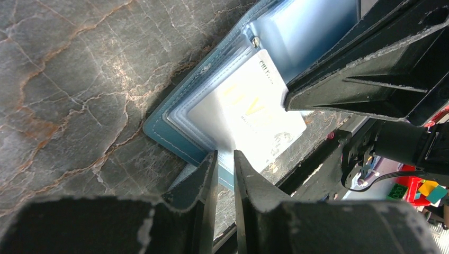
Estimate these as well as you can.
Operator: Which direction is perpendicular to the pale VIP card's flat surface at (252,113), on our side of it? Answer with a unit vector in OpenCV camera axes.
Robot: (0.42, 0.51, -0.75)
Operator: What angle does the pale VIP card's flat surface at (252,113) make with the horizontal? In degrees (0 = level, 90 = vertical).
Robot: 19°
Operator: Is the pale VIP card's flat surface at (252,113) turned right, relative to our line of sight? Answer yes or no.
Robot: yes
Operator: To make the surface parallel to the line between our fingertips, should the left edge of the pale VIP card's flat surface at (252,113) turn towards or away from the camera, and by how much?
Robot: turn it 26° away from the camera
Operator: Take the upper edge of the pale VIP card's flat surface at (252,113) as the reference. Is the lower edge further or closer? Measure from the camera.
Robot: further
